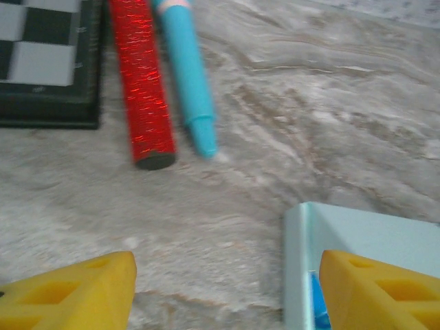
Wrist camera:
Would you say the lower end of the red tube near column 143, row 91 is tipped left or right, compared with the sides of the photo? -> right
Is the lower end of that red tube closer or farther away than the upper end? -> closer
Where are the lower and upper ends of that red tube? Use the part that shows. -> column 157, row 168 and column 128, row 0
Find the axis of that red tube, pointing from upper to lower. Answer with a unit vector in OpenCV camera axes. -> x=0.23, y=0.94, z=-0.27
